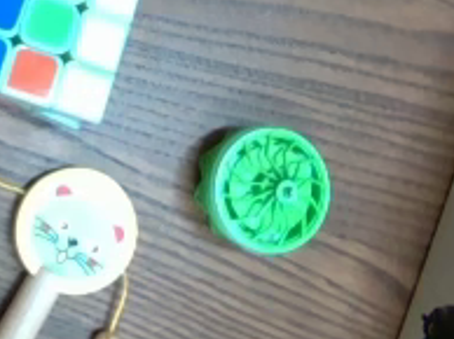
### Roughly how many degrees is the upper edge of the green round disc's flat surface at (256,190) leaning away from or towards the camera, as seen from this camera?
5° towards

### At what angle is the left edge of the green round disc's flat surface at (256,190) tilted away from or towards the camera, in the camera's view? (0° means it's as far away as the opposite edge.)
23° towards

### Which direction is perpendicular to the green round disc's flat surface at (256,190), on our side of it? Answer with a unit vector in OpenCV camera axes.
[0.35, 0.06, -0.93]

